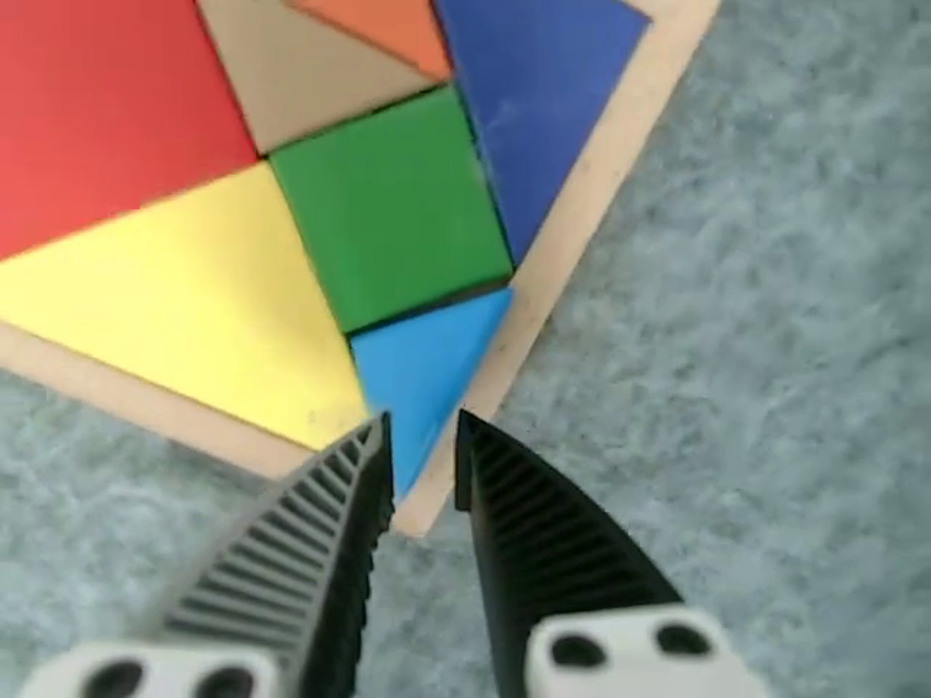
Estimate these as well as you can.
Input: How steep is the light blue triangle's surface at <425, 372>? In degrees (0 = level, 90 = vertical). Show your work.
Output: Normal (right, down, forward): (0.04, 0.37, -0.93)
Up: (0.01, 0.37, -0.93)
Result: 2°
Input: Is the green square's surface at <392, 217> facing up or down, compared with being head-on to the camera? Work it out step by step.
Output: Normal (right, down, forward): (0.03, 0.33, -0.94)
Result: down
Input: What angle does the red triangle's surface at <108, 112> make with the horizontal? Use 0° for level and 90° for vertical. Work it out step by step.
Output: Normal (right, down, forward): (0.03, 0.37, -0.93)
Up: (0.01, 0.37, -0.93)
Result: 1°
